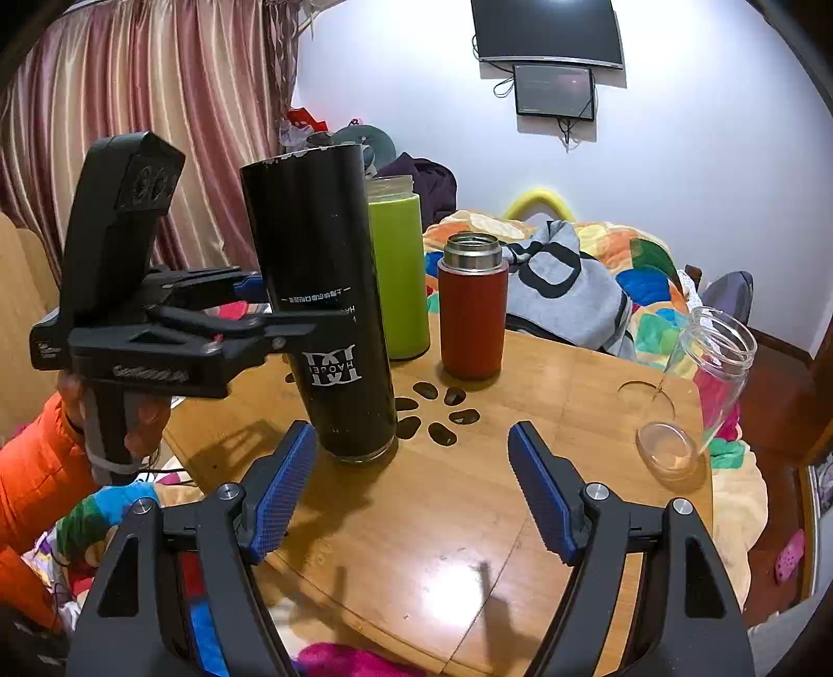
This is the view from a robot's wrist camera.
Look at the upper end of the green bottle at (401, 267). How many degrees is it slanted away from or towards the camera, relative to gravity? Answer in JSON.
{"direction": "away", "degrees": 1}

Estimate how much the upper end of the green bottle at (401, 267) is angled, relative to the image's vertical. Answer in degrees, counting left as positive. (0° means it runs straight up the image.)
5

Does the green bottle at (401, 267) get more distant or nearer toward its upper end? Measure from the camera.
Nearer

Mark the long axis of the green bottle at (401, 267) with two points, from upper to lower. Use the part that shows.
(392, 176) and (409, 358)

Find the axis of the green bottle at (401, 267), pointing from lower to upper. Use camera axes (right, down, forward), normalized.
x=-0.06, y=-0.85, z=-0.52

